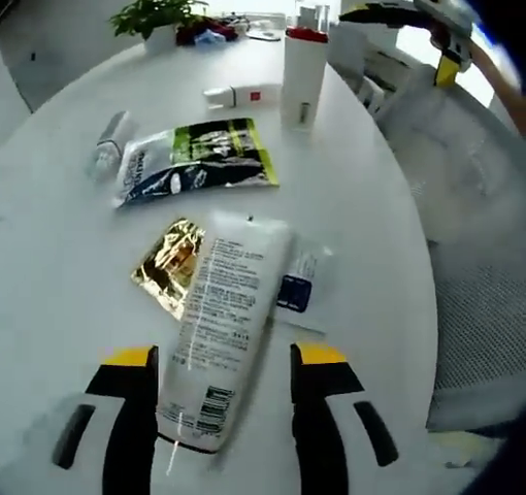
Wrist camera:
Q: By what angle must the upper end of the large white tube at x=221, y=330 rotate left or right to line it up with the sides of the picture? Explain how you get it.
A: Ends: upper x=254, y=213; lower x=183, y=444
Result: turn it 17° left
